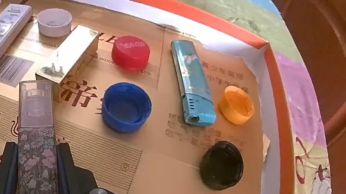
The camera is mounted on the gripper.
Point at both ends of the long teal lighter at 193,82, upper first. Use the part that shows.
179,38 and 203,128
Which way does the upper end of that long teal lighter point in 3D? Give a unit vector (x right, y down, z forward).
(-0.14, -0.77, 0.62)
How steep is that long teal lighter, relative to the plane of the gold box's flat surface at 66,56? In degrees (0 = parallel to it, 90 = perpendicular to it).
4 degrees
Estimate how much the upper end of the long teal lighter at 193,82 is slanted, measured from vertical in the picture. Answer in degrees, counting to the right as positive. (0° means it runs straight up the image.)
-15
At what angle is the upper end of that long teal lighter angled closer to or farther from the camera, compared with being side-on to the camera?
42 degrees farther
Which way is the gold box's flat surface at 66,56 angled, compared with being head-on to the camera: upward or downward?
up
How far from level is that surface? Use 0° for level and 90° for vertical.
2 degrees
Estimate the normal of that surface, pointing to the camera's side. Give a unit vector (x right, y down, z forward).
(0.40, -0.57, -0.72)
